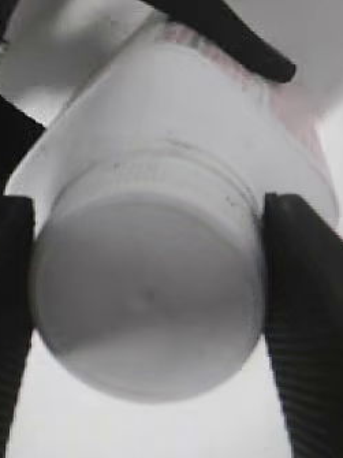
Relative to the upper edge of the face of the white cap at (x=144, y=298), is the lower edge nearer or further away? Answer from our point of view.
further away
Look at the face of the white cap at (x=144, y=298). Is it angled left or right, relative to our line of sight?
left
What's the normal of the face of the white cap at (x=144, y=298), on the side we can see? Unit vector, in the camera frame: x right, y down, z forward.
(-0.12, 0.45, -0.89)
